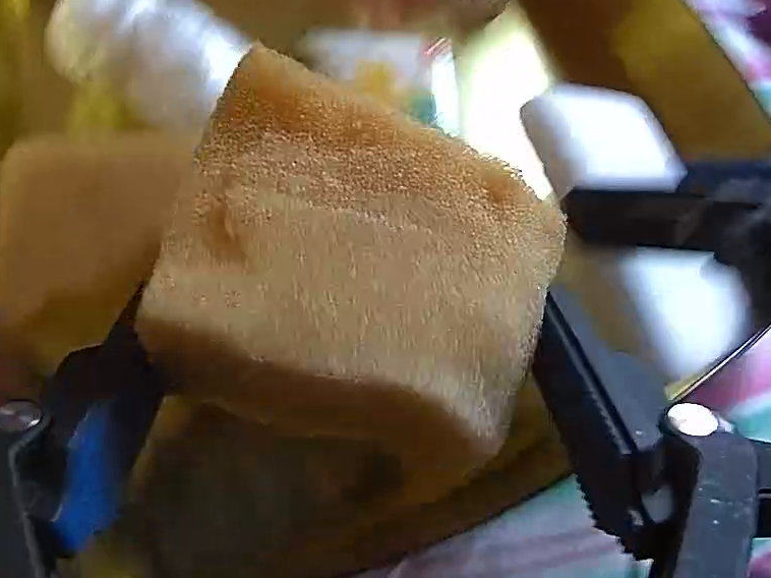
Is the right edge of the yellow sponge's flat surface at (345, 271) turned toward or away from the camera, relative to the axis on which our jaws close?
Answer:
Away from the camera.
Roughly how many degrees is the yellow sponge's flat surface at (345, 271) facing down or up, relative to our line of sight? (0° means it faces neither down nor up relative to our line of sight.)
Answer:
17 degrees up.
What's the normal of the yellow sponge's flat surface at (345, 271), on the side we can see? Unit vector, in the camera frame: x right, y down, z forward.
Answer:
x=0.23, y=-0.26, z=-0.94
